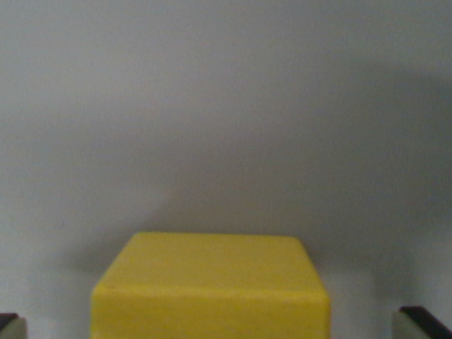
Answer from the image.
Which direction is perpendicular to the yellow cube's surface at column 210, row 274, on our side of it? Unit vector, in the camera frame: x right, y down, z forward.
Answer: x=0.03, y=-0.99, z=-0.15
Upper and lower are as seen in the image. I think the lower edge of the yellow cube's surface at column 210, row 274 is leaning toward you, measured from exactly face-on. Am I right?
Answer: Yes
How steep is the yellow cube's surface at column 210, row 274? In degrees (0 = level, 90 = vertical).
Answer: 89°
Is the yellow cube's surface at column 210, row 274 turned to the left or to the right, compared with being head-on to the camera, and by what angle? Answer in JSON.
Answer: {"direction": "right", "degrees": 5}
